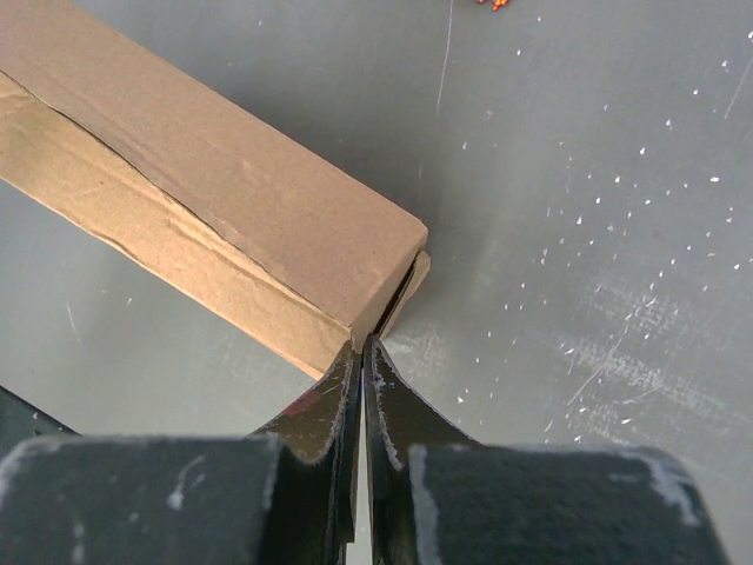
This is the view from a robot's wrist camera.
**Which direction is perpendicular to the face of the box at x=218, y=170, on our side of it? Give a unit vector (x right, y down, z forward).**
x=0.17, y=-0.45, z=-0.88

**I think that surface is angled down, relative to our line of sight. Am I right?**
no

